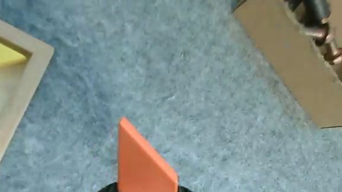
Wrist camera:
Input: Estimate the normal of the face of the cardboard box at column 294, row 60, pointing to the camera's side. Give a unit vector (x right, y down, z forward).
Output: [-0.62, 0.65, -0.43]
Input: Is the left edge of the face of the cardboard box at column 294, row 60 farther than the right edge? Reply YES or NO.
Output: YES
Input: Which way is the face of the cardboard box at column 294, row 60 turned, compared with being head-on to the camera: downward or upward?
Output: Down.
